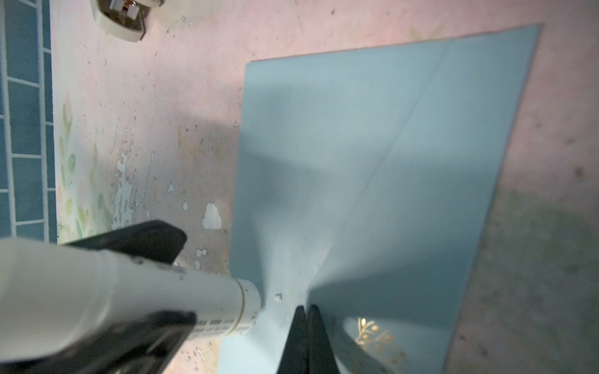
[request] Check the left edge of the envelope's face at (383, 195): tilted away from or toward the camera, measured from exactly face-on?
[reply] Away.
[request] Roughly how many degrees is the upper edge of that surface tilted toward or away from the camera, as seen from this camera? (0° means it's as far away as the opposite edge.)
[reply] Toward by 3°.
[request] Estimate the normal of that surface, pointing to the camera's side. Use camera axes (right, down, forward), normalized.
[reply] (-0.56, 0.02, -0.83)
